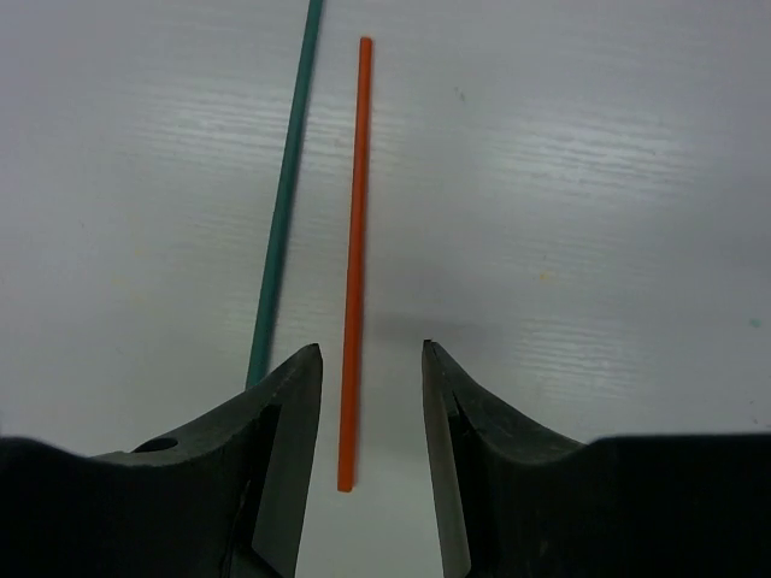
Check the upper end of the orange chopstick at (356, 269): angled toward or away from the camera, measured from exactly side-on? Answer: toward
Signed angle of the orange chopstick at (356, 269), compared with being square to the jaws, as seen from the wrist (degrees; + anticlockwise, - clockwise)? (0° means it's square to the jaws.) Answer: -5
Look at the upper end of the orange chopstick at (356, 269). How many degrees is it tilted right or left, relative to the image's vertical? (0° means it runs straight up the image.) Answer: 3° right
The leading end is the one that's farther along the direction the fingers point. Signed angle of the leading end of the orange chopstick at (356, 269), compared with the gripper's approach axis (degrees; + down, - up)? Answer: -53
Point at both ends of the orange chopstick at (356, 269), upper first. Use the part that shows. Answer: (366, 37) and (346, 491)
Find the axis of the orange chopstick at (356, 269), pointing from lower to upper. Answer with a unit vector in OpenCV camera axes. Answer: x=0.06, y=-0.97, z=-0.23
